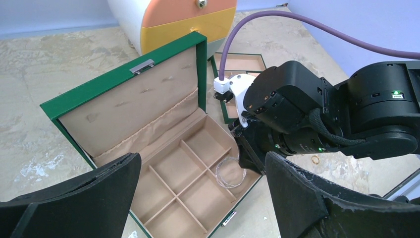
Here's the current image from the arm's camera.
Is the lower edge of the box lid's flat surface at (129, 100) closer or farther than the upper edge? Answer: farther
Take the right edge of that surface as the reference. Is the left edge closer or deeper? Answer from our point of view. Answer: closer
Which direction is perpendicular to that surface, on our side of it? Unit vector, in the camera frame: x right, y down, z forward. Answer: x=0.77, y=0.52, z=-0.38
